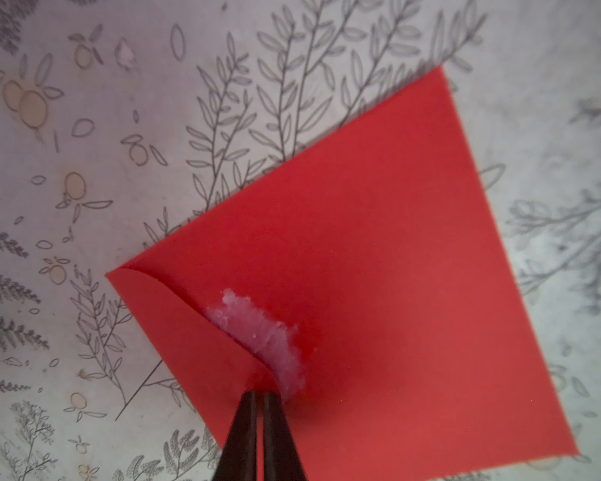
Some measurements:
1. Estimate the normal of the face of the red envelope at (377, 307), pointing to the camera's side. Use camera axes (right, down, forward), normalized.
[-0.07, 0.25, -0.96]
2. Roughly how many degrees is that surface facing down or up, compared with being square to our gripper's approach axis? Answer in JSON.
{"direction": "up", "degrees": 10}
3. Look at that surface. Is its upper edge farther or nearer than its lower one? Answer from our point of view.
Nearer.
